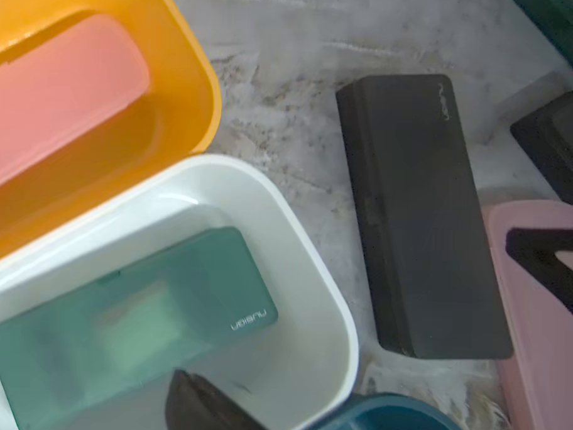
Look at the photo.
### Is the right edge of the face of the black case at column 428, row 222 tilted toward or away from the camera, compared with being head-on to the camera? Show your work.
Normal (right, down, forward): (0.59, -0.10, -0.80)
Result: away from the camera

